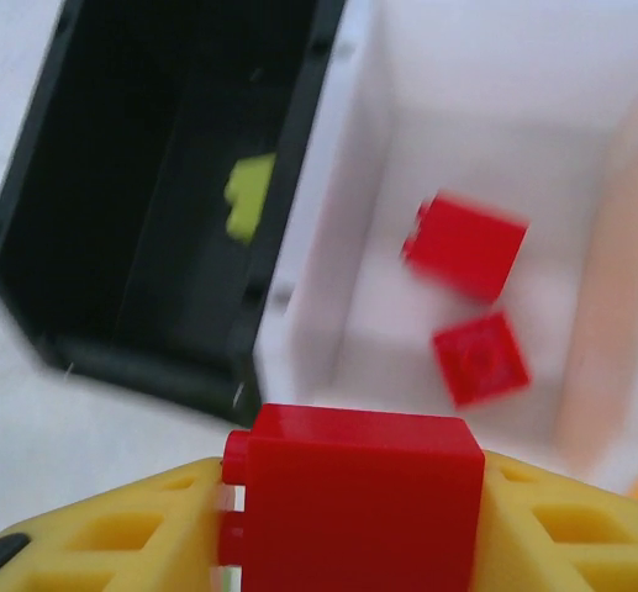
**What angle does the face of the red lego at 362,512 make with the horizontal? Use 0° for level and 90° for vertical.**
16°.

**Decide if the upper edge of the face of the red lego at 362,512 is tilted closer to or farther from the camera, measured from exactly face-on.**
Closer.

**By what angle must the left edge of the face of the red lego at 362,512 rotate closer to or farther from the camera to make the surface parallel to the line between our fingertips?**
Turn it closer to the camera by 3°.

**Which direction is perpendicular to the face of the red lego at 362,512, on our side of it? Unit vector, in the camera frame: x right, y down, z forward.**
(-0.10, 0.07, -0.99)

